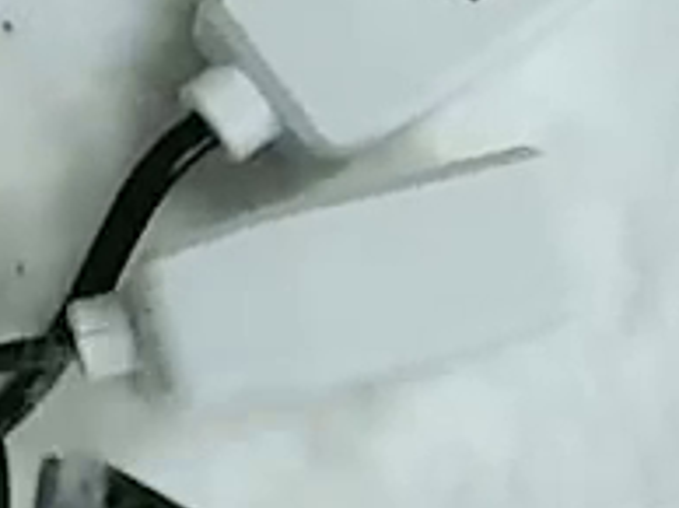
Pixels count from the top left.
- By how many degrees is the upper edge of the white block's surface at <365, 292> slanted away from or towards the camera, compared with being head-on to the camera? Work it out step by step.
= Normal (right, down, forward): (0.34, 0.14, -0.93)
Result: 10 deg towards
